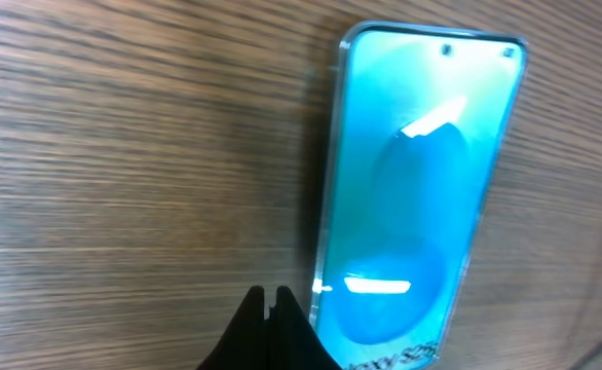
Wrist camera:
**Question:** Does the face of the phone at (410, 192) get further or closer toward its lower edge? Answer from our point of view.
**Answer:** further

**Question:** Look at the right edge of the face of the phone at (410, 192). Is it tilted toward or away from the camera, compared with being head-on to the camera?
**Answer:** away

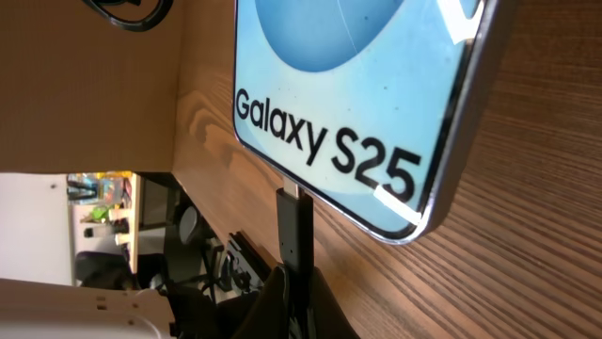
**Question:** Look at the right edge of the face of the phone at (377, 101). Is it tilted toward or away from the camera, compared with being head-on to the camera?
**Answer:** toward

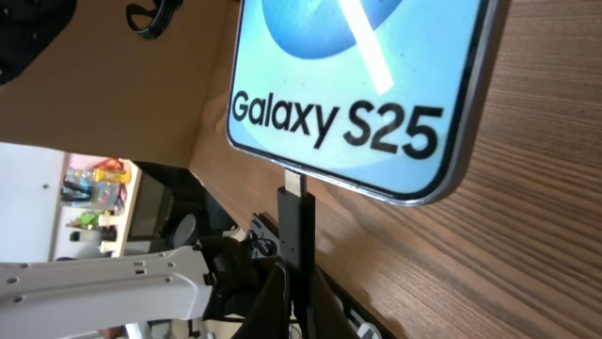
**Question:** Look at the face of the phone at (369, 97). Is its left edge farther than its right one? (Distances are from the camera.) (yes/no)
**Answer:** yes

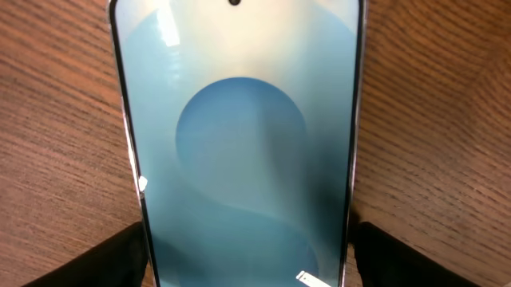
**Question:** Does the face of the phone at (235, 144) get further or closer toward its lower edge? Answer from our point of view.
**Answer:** further

